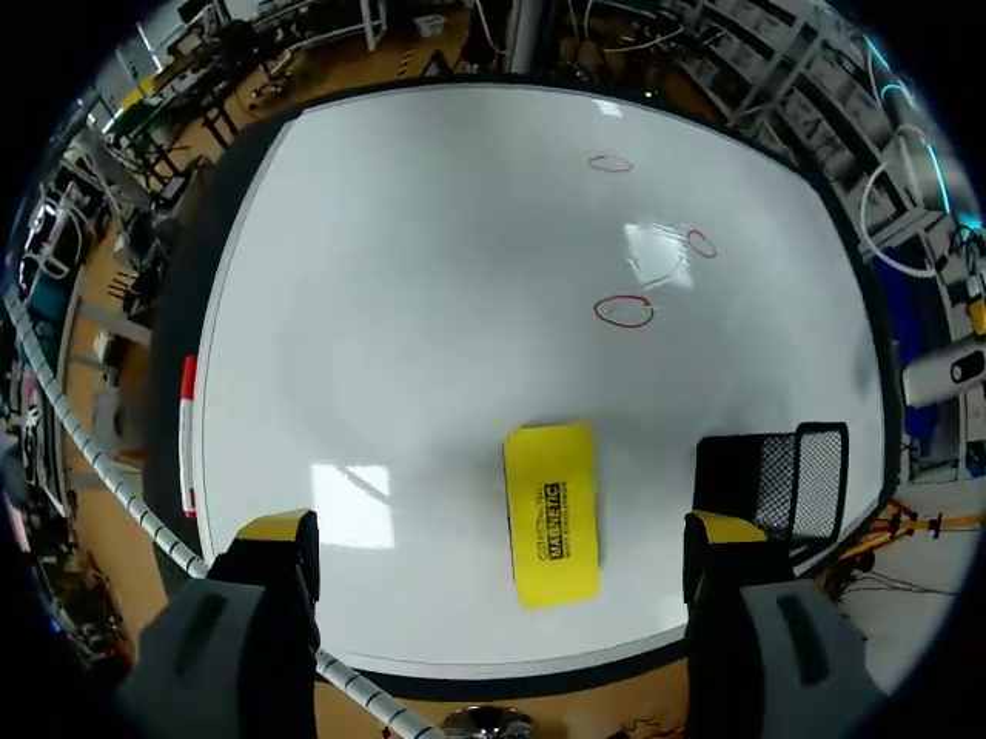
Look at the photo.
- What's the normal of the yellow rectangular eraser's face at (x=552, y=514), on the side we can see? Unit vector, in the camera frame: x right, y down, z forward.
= x=0.03, y=-0.23, z=-0.97
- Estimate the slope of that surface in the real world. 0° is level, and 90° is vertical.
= 1°.
